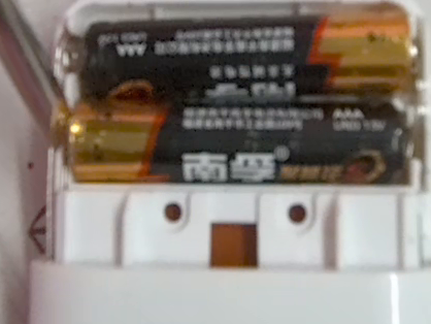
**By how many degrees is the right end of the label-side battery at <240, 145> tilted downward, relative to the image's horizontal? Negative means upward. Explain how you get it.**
Ends: right <412, 145>; left <67, 144>
Result: 0

